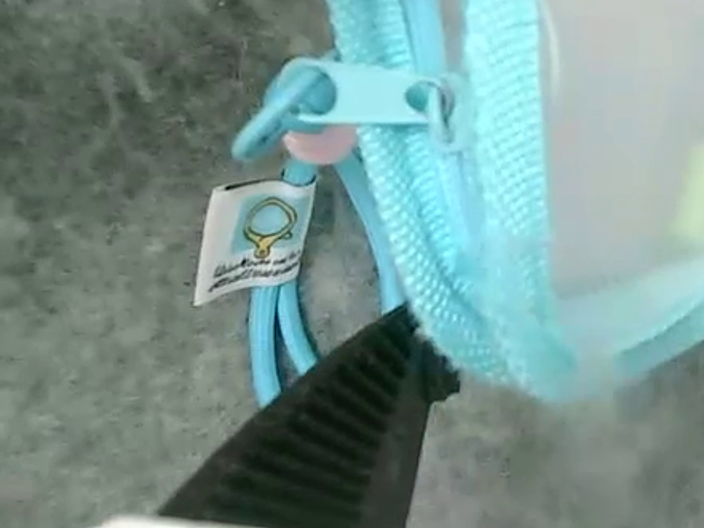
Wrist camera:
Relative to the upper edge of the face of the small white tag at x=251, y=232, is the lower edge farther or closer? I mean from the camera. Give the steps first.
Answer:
Normal (right, down, forward): x=0.28, y=0.39, z=-0.88
Result: farther
